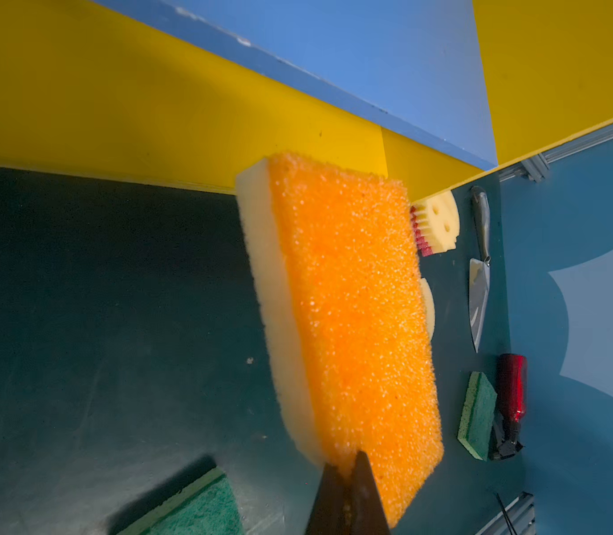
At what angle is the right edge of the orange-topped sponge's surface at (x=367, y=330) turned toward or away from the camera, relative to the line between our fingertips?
47° away from the camera
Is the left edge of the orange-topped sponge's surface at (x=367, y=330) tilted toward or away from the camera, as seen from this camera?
Toward the camera
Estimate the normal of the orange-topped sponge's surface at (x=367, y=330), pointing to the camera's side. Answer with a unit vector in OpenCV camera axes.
[0.65, -0.19, -0.74]
